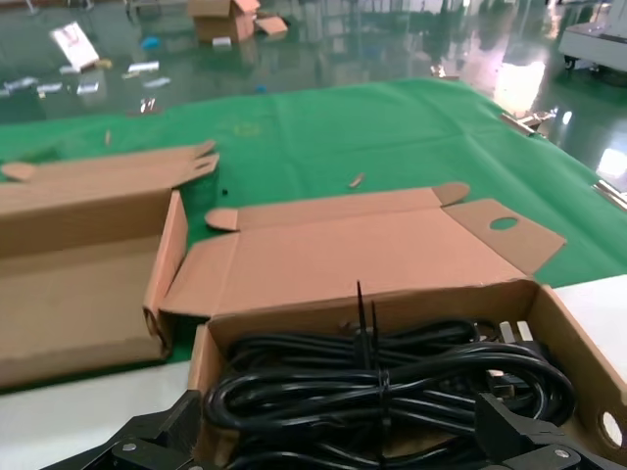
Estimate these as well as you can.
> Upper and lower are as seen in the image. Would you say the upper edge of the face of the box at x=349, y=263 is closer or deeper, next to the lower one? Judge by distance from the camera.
deeper
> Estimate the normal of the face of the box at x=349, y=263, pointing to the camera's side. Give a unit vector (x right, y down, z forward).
(-0.10, -0.92, -0.38)
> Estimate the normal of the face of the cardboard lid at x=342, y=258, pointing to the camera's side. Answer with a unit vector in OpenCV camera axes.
(-0.10, -0.92, -0.37)
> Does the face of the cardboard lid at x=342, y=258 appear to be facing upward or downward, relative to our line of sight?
upward
